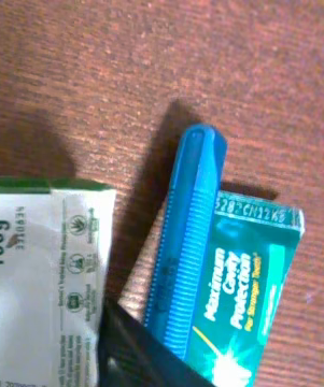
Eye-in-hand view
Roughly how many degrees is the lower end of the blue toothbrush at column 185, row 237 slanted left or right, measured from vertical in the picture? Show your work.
Ends: lower column 162, row 351; upper column 207, row 124
Result: Left by 11 degrees.
